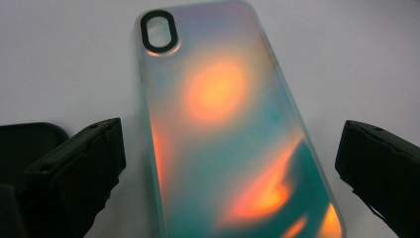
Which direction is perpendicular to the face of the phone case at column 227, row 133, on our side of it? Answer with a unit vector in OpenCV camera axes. [0.04, -0.40, -0.92]
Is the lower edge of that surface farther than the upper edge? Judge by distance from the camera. Nope
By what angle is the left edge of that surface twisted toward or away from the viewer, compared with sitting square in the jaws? 2° toward the viewer
